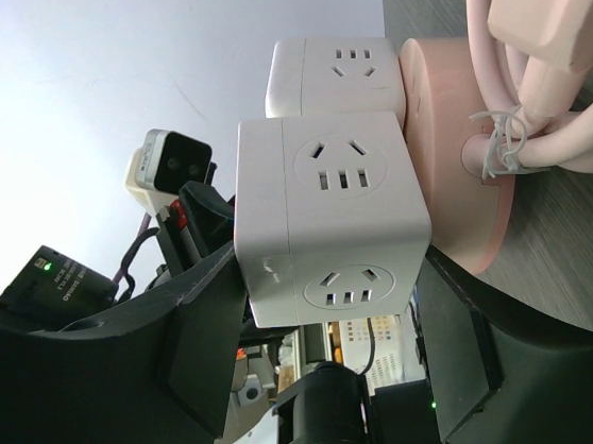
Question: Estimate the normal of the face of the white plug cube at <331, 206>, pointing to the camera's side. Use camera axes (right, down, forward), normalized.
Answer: x=-0.07, y=-0.56, z=-0.83

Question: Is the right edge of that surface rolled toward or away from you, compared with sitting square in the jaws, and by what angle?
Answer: away from me by 1°

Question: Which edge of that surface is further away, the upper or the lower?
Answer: the upper edge

